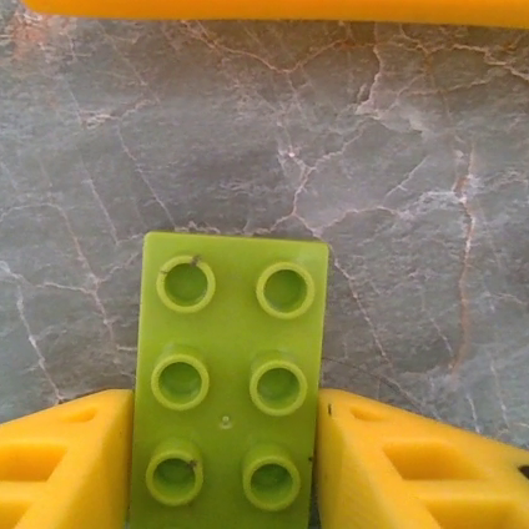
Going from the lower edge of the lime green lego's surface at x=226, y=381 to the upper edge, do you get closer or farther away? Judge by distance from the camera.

closer

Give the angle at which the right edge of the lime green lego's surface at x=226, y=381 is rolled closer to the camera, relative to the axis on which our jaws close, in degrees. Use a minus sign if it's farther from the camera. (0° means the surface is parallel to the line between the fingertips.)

-1

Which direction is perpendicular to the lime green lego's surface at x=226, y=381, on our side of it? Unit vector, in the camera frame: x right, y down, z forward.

(0.08, 0.08, -0.99)

